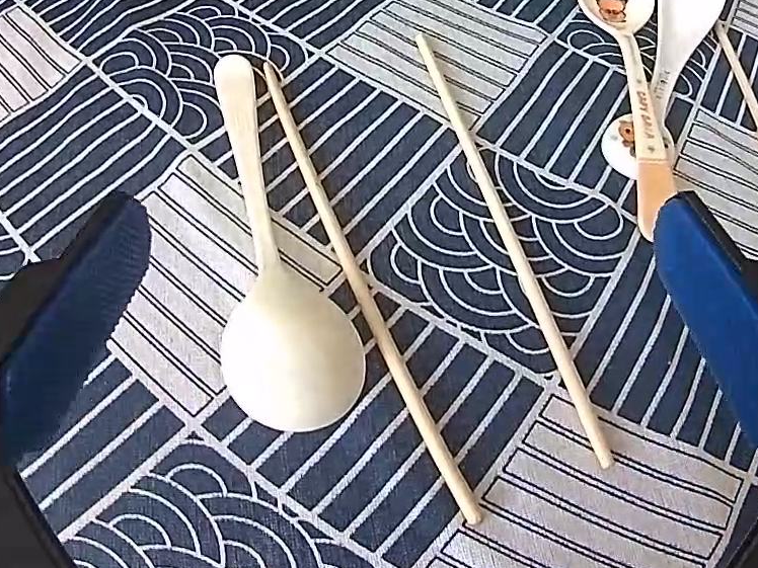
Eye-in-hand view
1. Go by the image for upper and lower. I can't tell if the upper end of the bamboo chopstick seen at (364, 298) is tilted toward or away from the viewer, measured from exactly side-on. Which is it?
Away from the viewer
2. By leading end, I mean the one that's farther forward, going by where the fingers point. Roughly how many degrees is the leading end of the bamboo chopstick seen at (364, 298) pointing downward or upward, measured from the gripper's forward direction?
25° upward
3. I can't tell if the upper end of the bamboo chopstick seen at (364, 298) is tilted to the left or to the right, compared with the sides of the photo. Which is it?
To the left
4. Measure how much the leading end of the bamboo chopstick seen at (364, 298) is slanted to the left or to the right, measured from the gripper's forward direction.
26° to the left
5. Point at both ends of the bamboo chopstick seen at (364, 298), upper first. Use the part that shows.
(264, 62) and (479, 523)
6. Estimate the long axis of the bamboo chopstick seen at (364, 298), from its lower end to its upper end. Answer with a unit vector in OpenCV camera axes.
x=-0.39, y=-0.83, z=0.40
